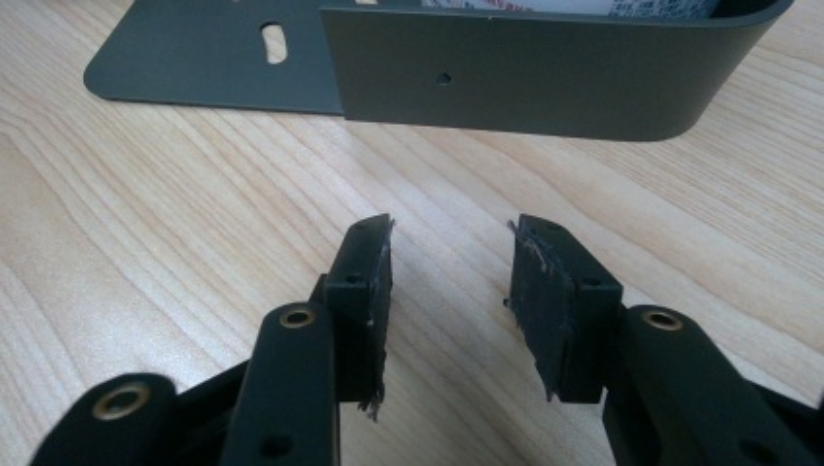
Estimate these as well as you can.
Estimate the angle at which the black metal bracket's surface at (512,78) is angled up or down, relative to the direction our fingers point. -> 43 degrees down
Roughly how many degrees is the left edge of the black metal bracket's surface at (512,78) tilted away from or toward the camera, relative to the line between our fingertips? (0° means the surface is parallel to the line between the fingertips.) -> 6 degrees away
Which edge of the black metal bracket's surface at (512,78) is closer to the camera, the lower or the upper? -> upper
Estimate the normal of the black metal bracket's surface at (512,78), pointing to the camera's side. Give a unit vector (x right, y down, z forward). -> [-0.11, 0.87, -0.48]
